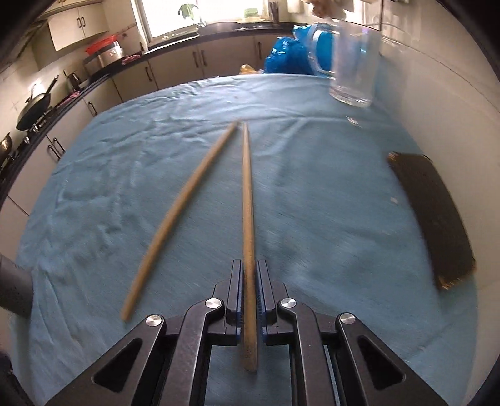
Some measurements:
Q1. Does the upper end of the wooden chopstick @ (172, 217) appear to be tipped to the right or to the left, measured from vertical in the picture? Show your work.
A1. Ends: upper (236, 121); lower (122, 319)
Result: To the right

